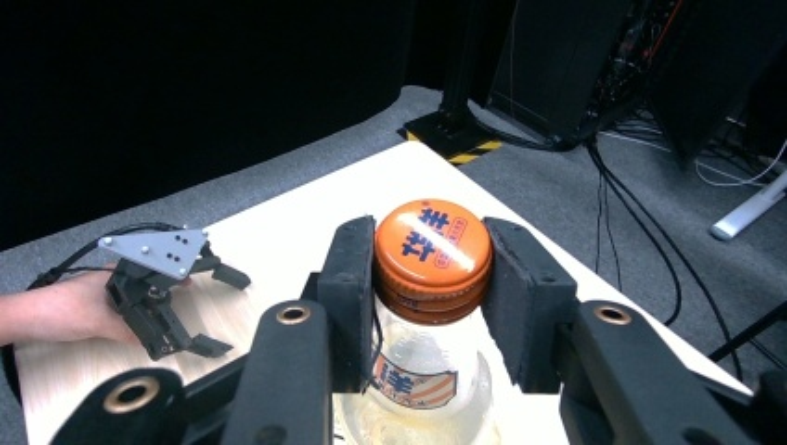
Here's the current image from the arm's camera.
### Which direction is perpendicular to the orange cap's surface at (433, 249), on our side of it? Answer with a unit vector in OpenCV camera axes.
x=0.01, y=-0.68, z=-0.73

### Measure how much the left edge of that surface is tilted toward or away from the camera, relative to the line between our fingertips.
0 deg

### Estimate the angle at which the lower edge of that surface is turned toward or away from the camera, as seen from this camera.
39 deg toward

